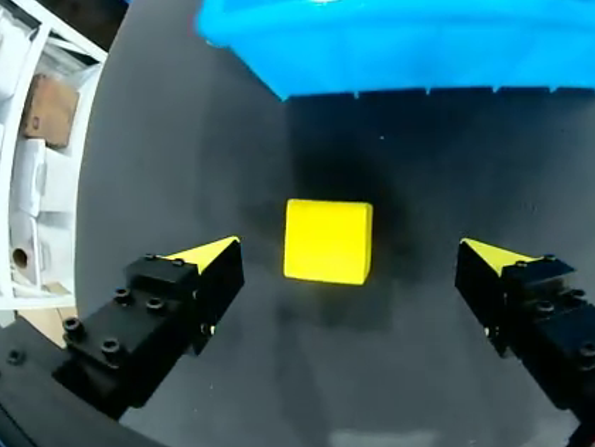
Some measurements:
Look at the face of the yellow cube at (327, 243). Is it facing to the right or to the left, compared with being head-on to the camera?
left
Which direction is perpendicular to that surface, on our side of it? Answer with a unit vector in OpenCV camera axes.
[-0.27, 0.05, -0.96]
